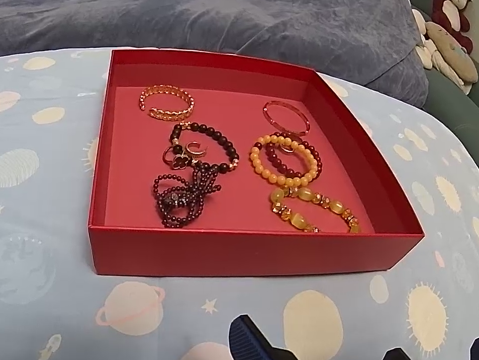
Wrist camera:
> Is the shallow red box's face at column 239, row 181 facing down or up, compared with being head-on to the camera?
Up
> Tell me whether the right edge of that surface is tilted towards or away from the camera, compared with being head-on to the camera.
Away from the camera
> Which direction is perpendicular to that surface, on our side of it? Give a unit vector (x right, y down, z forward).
[0.26, -0.69, -0.67]
